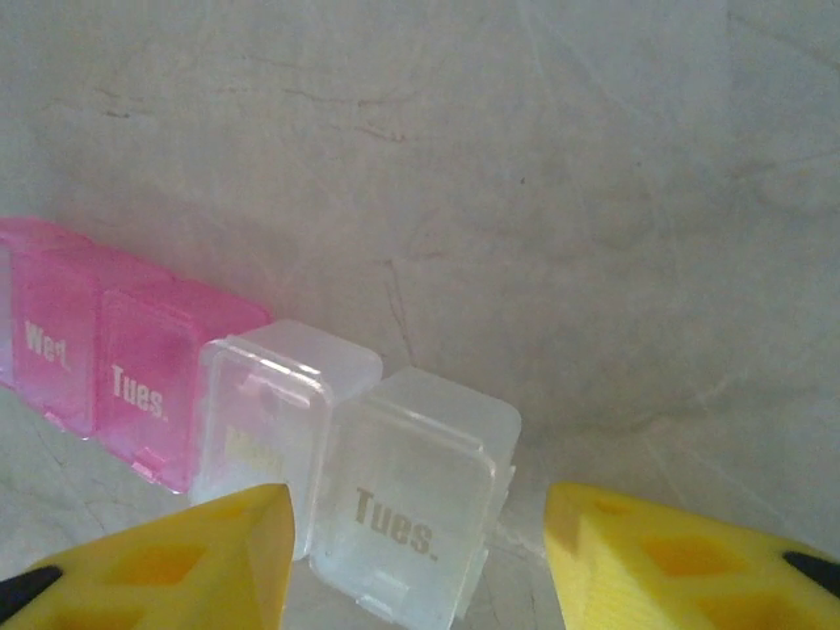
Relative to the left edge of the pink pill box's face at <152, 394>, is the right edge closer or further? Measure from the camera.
closer
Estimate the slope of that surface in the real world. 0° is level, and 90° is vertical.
1 deg
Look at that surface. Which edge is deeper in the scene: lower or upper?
lower
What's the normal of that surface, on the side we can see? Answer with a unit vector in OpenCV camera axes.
[-0.37, 0.16, -0.91]
